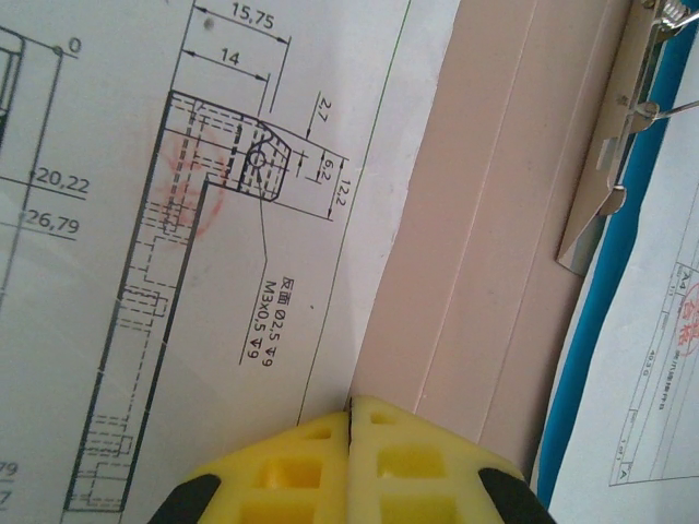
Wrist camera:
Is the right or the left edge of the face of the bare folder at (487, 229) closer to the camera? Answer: left
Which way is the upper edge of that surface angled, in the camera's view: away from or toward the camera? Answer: toward
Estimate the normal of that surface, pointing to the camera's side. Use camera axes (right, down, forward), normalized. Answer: [0.44, 0.16, -0.88]
